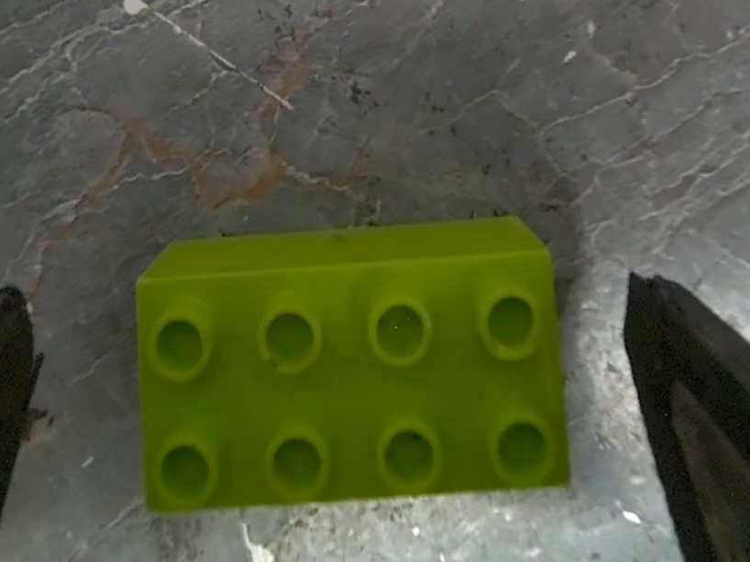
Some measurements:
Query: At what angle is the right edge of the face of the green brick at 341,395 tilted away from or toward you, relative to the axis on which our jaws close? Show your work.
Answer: Normal (right, down, forward): [0.04, 0.34, -0.94]
Line between the fingertips: [1.00, -0.02, 0.06]
Result: Toward by 1°
